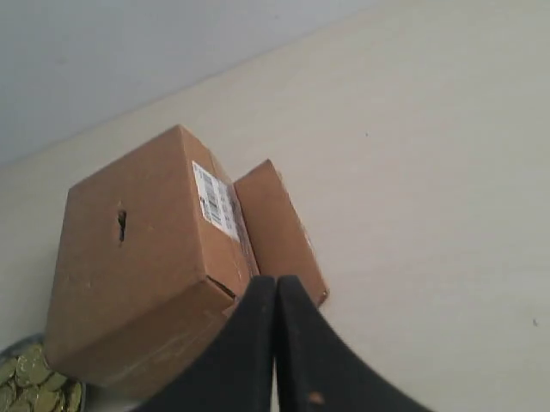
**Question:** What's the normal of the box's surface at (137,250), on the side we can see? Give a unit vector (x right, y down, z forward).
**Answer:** [-0.44, -0.58, -0.69]

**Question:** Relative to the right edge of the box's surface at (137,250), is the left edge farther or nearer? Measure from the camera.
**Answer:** farther

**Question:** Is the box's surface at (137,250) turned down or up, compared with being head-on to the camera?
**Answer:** up

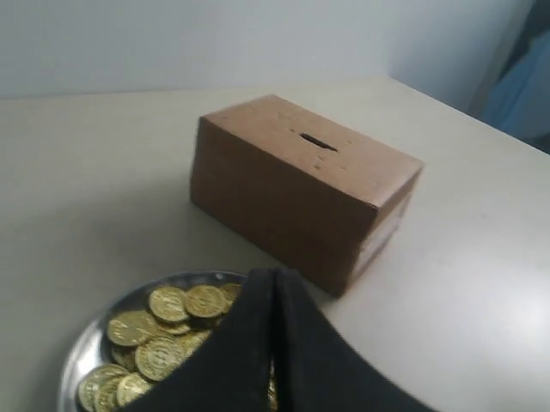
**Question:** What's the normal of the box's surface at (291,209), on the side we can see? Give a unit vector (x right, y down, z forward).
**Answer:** [-0.57, 0.37, -0.74]

